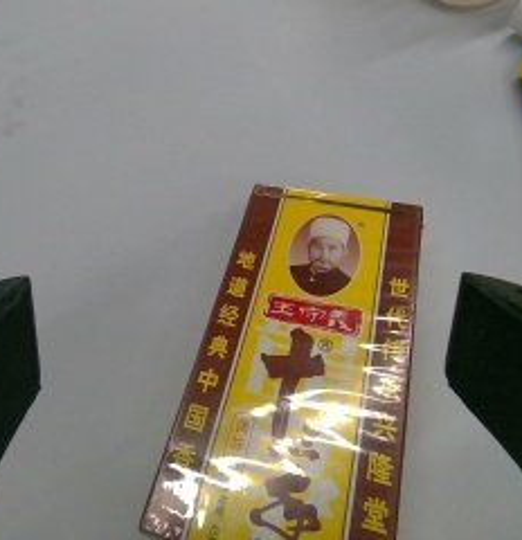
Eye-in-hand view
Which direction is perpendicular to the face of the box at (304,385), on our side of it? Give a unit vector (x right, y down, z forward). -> x=0.00, y=-0.57, z=-0.82
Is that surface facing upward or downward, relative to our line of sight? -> up
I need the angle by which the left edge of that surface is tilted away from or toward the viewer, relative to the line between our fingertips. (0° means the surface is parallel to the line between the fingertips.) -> 6 deg away
